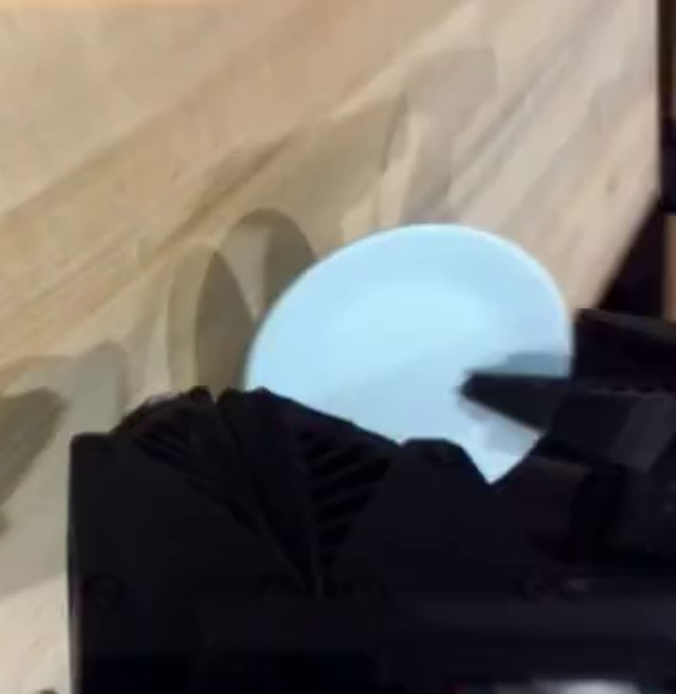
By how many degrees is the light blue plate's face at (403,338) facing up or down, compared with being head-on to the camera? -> Down by 24 degrees
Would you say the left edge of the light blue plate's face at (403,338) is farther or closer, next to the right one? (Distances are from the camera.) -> Closer
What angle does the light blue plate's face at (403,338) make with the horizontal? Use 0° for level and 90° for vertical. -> 36 degrees
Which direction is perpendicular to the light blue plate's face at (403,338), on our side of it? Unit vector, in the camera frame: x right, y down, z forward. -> x=0.42, y=0.36, z=-0.83
